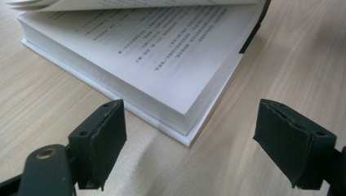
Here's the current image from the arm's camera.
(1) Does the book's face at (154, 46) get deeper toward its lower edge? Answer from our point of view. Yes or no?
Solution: No
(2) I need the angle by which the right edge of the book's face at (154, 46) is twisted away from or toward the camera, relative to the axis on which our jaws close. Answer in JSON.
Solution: {"direction": "toward", "degrees": 1}
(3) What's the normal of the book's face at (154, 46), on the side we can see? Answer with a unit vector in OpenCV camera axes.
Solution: [-0.02, -0.50, -0.87]
